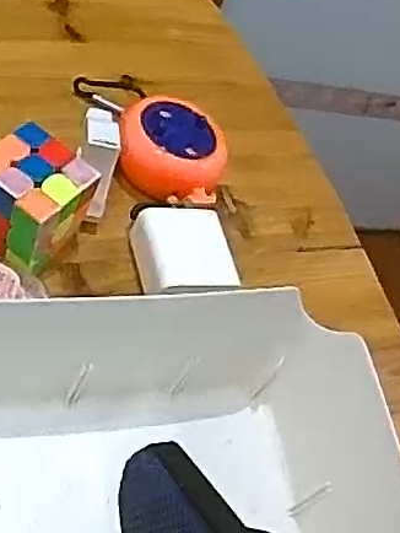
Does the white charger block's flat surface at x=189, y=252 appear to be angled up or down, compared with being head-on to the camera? Up
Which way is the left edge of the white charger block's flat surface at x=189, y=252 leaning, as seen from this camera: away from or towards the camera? Towards the camera
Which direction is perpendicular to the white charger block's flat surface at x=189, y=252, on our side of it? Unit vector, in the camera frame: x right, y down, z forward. x=0.39, y=-0.57, z=-0.72
